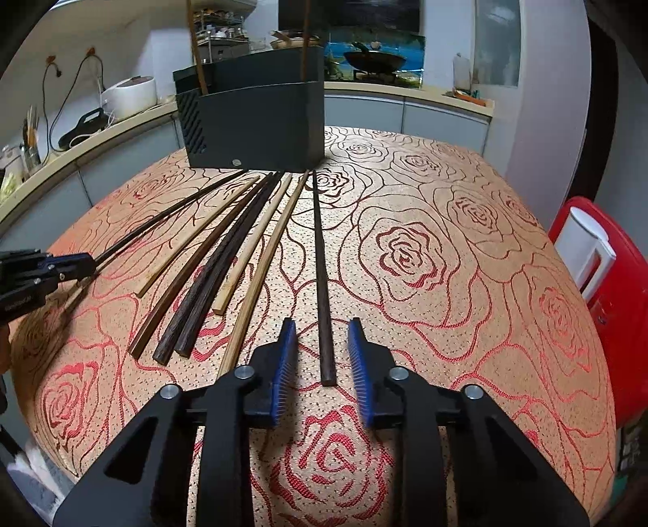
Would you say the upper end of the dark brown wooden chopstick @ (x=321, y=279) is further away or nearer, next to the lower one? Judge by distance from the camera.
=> Further away.
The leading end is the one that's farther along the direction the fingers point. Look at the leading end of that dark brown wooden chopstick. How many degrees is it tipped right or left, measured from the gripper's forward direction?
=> 3 deg left.
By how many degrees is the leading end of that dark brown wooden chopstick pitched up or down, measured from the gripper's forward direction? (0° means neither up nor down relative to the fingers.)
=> 27 deg up.
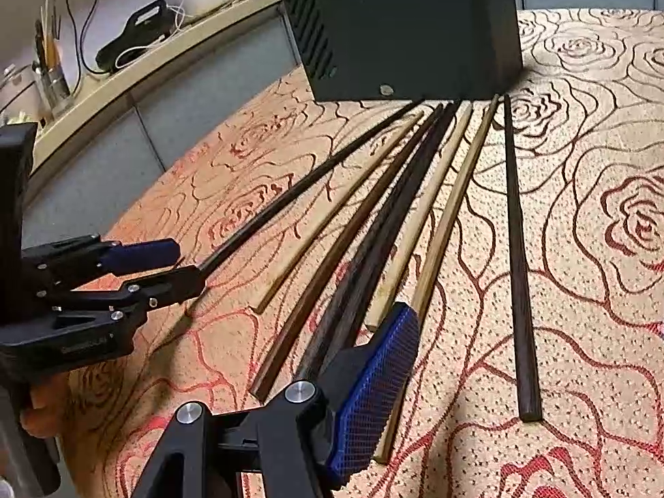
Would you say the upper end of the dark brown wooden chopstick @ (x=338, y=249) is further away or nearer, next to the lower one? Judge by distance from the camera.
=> Further away.
